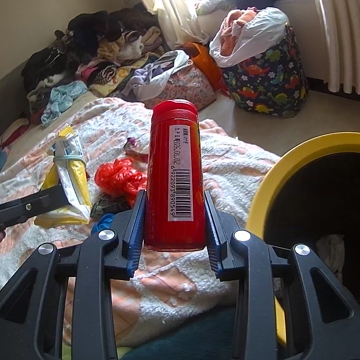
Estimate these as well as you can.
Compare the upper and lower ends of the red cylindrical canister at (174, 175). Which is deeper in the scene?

upper

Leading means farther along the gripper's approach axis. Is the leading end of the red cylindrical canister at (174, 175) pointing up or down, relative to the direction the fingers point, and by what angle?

up by 44 degrees

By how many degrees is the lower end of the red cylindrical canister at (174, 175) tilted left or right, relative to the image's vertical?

0 degrees

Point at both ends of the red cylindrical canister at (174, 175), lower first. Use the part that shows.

(174, 251) and (173, 99)

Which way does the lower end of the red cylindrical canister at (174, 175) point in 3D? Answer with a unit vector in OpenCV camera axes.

x=0.01, y=0.93, z=-0.37

